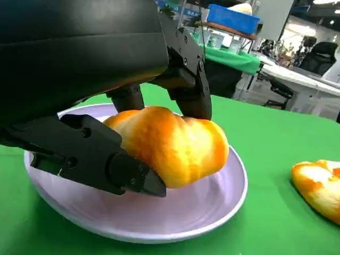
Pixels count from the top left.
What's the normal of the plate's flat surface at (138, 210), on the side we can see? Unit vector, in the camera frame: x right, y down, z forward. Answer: (0.23, -0.87, -0.44)
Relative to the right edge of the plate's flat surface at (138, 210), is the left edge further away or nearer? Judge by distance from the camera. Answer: nearer
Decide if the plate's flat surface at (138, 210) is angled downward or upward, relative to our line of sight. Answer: up
